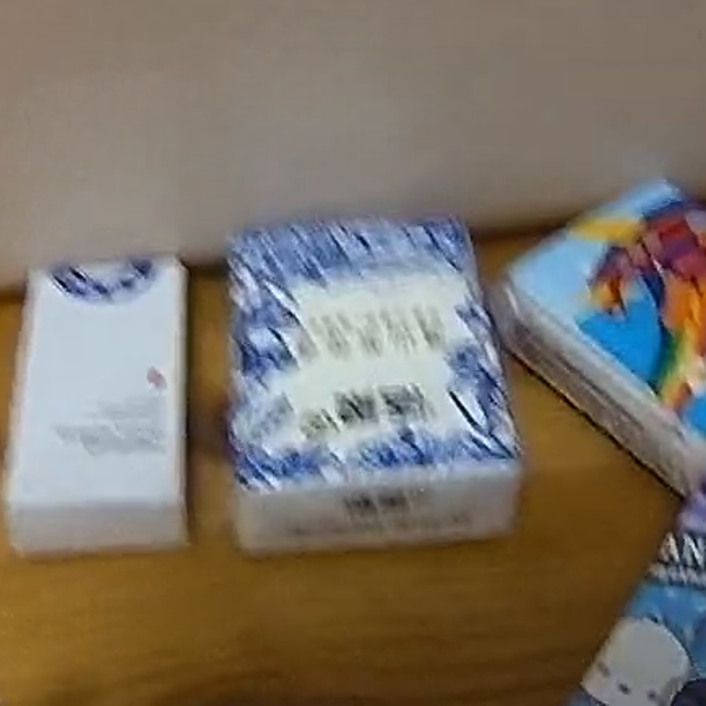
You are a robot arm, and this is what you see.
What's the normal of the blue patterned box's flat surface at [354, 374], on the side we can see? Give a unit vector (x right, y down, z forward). x=-0.04, y=-0.68, z=-0.73
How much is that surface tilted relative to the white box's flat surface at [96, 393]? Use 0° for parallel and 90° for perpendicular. 1 degree
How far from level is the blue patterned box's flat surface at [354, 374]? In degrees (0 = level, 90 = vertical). 1 degree
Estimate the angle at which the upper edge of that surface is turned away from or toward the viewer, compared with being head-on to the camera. Away from the viewer by 42 degrees
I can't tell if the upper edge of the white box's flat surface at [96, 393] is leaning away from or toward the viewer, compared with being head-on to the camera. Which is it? Away from the viewer
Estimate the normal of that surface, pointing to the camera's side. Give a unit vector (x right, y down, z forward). x=-0.02, y=-0.69, z=-0.72
